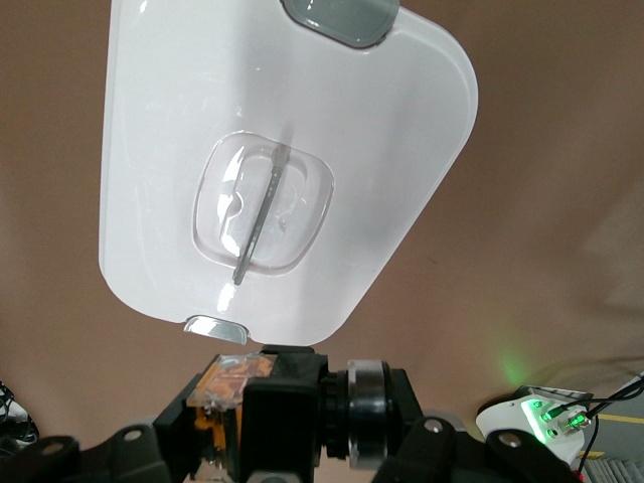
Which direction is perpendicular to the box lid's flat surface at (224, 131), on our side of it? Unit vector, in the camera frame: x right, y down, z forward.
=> [0.00, 0.64, -0.77]
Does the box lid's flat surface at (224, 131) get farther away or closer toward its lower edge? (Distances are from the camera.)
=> Farther away
